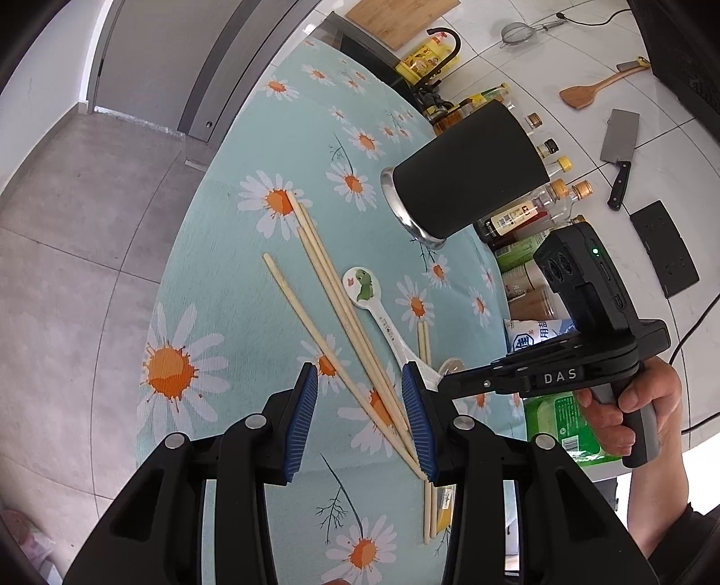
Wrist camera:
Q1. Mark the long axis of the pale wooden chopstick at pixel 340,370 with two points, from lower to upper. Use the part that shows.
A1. 425,479 and 263,254

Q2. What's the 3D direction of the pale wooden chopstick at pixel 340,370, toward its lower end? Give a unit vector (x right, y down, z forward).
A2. (0.54, 0.84, 0.07)

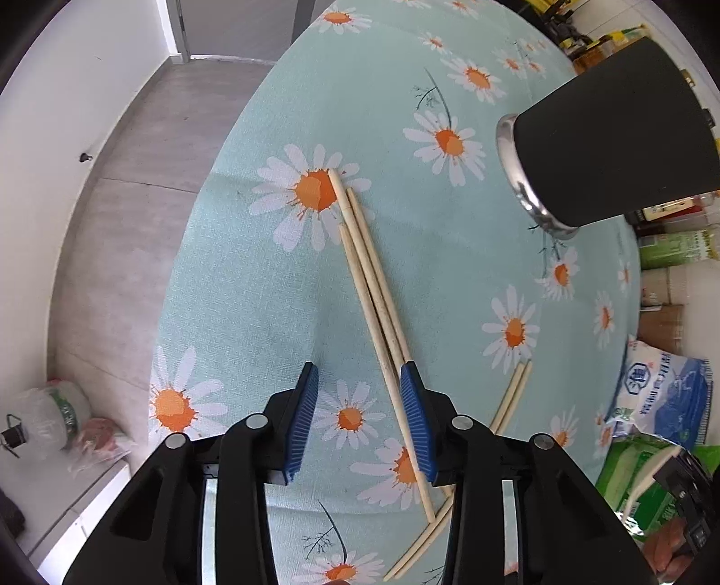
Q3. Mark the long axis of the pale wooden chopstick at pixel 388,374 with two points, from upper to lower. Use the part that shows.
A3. 342,223 and 432,521

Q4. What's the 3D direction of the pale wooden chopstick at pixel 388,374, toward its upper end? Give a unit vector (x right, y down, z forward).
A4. (-0.29, -0.96, -0.01)

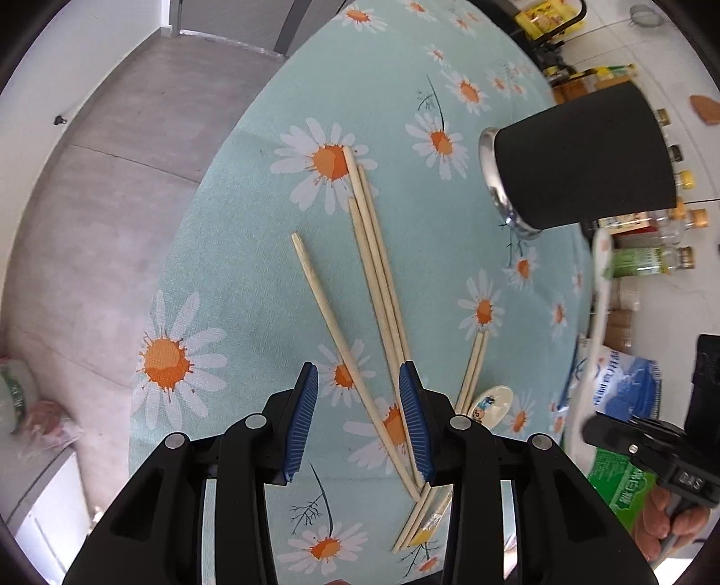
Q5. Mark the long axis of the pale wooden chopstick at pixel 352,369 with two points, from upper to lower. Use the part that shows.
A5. 294,233 and 417,501

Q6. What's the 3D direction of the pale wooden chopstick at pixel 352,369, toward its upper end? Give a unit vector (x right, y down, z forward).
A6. (-0.38, -0.92, -0.14)

